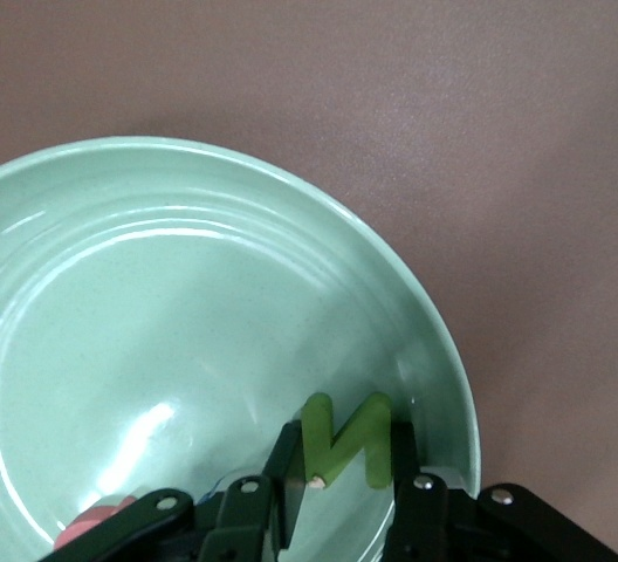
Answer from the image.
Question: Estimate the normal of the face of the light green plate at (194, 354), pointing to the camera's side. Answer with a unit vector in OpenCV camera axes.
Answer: [-0.16, 0.13, -0.98]

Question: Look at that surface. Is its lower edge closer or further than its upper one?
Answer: Further.

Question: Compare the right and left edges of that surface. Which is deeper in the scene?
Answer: Left.

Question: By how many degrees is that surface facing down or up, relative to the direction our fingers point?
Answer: Down by 1 degree.

